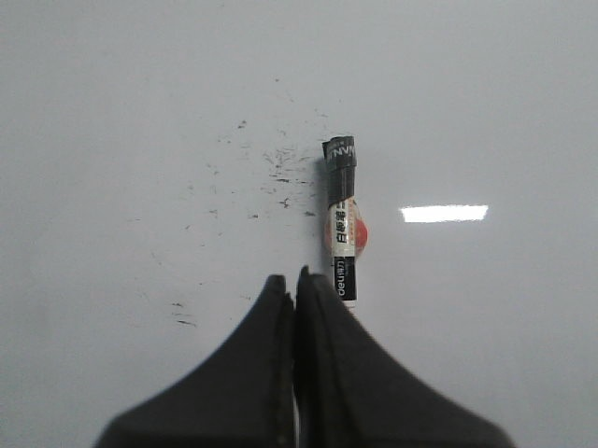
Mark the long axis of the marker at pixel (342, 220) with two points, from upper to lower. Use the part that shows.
(339, 136) and (346, 306)
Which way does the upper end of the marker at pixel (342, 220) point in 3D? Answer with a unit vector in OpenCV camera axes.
(-0.03, -1.00, 0.05)
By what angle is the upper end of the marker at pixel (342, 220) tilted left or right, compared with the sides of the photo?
2 degrees left
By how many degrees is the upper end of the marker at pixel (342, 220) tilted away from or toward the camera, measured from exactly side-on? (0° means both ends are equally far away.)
3 degrees away
